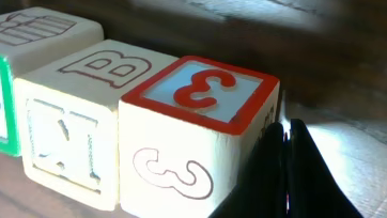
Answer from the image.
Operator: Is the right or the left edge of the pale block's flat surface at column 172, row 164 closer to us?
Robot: the right edge
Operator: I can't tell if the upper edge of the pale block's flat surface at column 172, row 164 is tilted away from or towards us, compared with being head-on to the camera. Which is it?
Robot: towards us
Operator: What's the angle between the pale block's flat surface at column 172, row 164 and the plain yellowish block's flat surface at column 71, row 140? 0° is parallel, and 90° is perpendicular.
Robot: 2°
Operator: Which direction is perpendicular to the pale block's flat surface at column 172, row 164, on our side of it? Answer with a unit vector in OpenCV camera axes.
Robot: (-0.49, 0.41, -0.77)
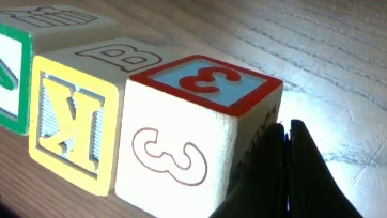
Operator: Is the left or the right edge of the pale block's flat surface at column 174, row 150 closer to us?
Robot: the right edge
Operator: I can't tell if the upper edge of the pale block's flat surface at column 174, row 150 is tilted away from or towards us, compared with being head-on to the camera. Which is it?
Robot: towards us
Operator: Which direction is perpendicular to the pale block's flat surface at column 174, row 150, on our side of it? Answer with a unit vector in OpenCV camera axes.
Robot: (-0.55, 0.22, -0.80)
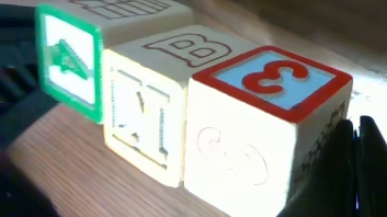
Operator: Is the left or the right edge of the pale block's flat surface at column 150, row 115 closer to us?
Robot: the right edge
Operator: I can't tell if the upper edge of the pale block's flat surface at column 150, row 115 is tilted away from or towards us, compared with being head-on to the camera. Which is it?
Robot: towards us
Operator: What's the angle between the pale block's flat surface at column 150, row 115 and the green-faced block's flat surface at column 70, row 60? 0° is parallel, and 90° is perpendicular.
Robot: 1°
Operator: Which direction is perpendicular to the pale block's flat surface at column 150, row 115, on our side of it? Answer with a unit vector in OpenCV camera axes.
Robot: (-0.72, 0.31, -0.62)
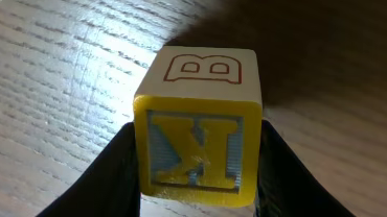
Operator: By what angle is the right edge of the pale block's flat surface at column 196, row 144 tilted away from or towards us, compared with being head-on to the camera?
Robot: towards us by 6°
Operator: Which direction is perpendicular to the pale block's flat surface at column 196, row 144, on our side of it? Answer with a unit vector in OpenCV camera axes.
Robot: (-0.09, 0.46, -0.88)
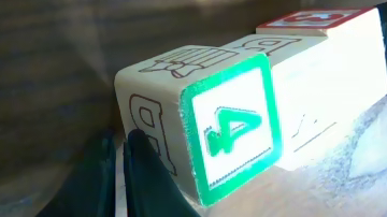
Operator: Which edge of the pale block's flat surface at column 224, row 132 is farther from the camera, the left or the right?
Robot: the right edge
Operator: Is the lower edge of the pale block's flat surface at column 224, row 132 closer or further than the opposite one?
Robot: further
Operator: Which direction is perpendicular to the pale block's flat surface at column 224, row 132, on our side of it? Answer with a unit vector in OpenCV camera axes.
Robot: (0.58, 0.19, -0.79)
